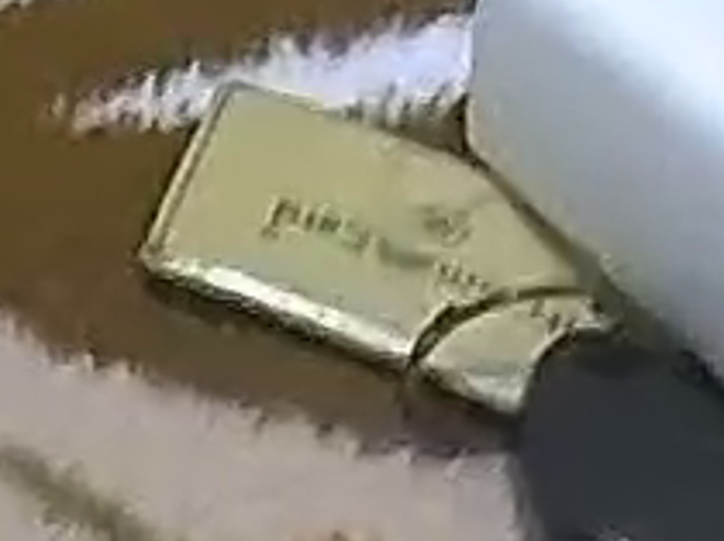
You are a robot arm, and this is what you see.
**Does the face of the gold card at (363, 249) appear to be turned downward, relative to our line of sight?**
No.

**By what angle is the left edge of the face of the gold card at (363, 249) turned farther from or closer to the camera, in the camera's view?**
Closer to the camera by 12°.

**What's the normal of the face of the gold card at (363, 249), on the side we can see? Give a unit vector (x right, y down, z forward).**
x=0.14, y=-0.73, z=-0.67

